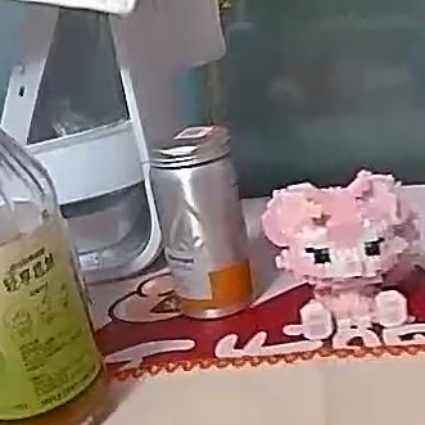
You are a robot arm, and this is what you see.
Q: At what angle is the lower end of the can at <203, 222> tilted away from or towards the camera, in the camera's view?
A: away by 17°
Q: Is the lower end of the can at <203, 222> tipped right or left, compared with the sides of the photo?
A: right
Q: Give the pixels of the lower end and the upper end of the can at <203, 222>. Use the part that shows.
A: <221, 317> and <185, 128>
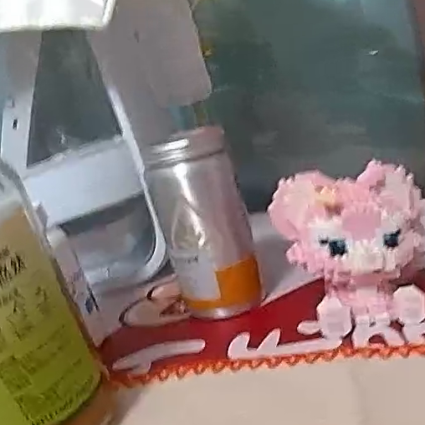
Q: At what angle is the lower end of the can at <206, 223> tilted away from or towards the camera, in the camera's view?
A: away by 12°
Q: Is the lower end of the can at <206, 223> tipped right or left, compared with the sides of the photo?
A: right
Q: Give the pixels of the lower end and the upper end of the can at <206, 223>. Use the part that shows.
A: <226, 317> and <184, 130>
